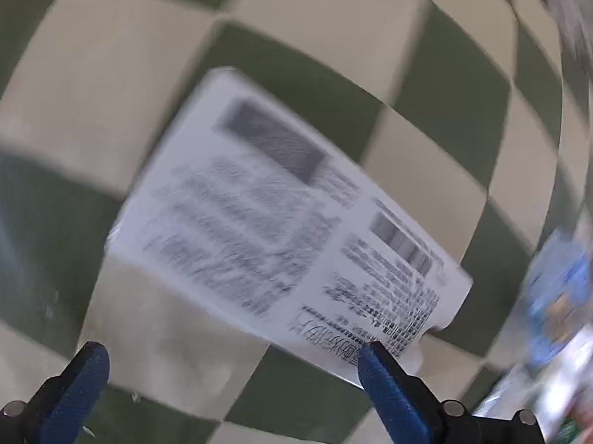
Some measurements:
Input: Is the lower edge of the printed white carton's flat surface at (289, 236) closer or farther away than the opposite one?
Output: Farther away
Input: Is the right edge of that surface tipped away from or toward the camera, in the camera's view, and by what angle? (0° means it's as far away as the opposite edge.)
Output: Away by 17°
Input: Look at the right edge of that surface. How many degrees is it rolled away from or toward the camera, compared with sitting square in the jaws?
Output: Away by 5°
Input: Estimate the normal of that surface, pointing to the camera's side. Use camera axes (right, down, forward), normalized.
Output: (0.31, 0.11, -0.95)
